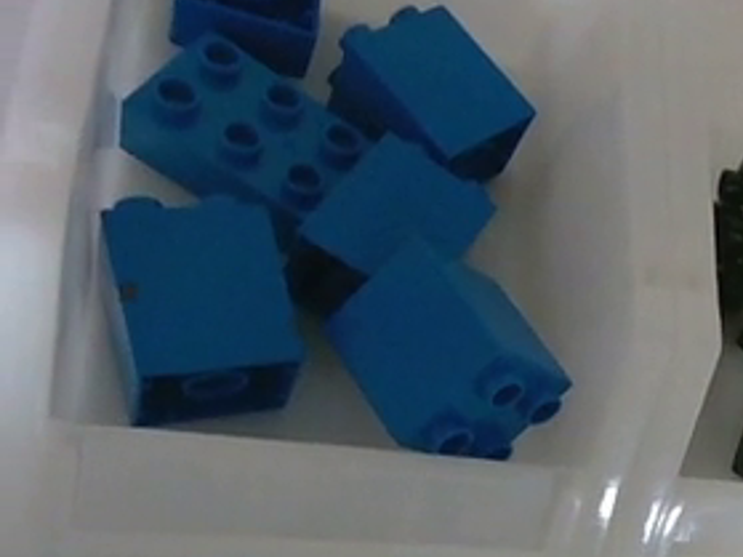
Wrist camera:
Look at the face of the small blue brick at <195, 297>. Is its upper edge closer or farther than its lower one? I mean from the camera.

farther

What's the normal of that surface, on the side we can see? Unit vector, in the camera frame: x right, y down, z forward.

[0.19, -0.45, -0.87]

